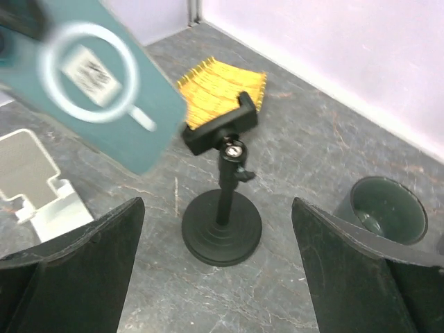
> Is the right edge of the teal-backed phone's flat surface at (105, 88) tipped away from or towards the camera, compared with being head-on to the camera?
away from the camera
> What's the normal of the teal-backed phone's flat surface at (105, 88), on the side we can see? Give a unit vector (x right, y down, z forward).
(0.72, 0.23, -0.65)
